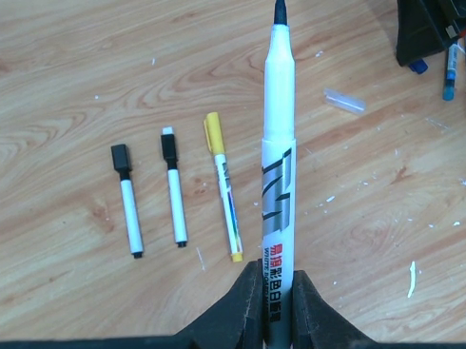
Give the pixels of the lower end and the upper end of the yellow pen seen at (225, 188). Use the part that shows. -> (239, 261) and (210, 113)
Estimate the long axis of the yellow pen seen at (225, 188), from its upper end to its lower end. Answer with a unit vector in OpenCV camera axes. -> [0.18, 0.93, -0.32]
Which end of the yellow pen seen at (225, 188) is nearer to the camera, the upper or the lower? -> The lower end
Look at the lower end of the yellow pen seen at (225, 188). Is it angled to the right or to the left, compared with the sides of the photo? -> To the right
